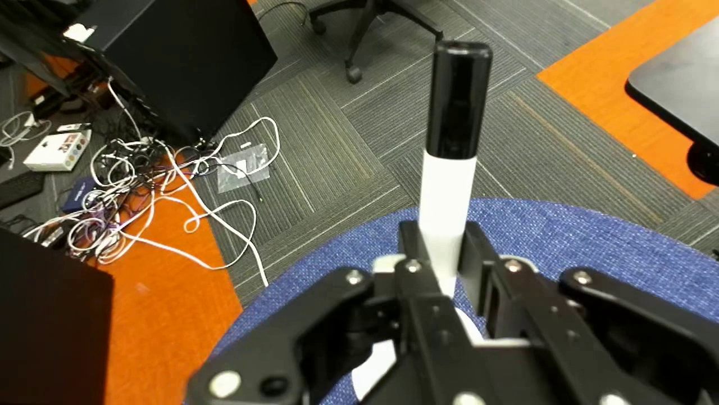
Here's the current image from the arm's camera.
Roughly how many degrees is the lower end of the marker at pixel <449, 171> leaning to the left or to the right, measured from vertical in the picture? 6 degrees left
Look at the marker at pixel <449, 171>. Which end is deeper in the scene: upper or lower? lower
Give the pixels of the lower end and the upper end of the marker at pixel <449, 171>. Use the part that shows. <435, 294> and <464, 41>
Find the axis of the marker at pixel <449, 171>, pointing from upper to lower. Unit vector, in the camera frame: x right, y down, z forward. x=0.01, y=0.86, z=0.51
